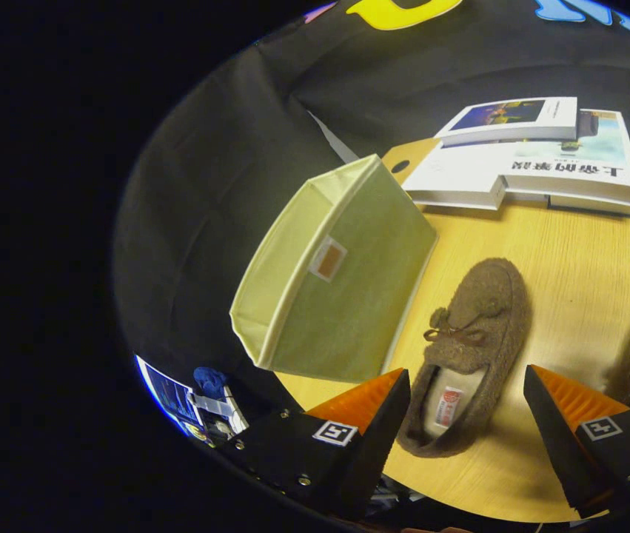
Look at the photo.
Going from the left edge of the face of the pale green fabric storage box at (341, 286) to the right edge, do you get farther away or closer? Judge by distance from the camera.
farther away
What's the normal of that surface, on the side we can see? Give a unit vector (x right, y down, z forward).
x=0.48, y=0.13, z=-0.87
